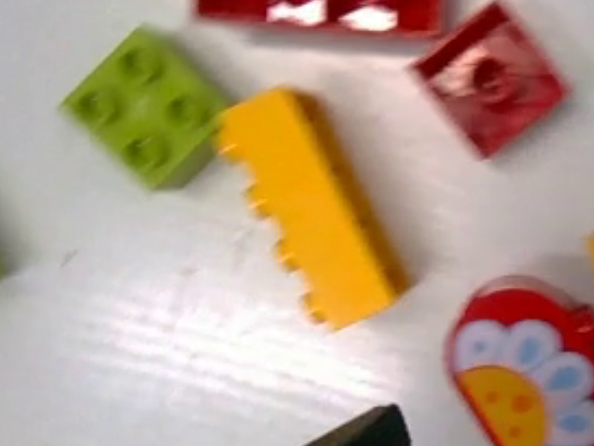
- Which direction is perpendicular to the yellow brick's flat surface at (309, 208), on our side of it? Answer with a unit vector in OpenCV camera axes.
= x=-0.31, y=0.08, z=-0.95
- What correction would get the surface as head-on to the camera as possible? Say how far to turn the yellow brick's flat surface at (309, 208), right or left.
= turn it right by 18°
